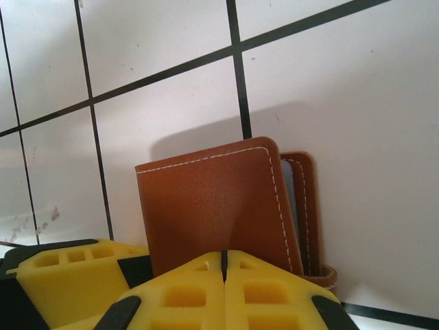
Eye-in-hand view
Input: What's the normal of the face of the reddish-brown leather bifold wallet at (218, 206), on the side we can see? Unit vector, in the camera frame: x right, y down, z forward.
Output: [-0.59, 0.12, -0.80]
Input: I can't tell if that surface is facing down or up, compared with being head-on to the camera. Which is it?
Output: Down.
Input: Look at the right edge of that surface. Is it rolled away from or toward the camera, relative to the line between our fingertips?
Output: Toward.
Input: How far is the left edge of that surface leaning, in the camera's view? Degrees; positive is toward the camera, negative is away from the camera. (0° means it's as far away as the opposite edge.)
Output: -37
